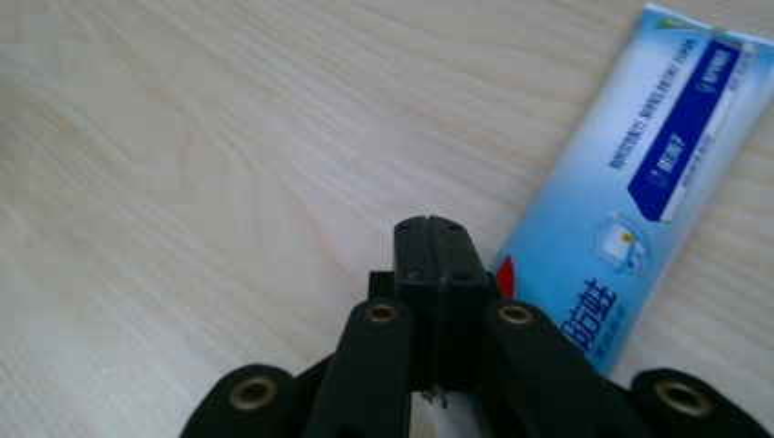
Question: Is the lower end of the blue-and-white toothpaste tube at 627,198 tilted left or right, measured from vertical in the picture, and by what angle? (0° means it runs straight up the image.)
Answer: Left by 30 degrees.

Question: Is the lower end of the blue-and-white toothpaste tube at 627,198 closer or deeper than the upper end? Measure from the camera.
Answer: Closer.

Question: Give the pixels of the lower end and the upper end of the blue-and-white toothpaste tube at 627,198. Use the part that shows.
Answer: 545,341 and 734,15

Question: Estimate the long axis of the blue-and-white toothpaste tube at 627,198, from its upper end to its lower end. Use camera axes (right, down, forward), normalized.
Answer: [-0.57, 0.80, -0.18]

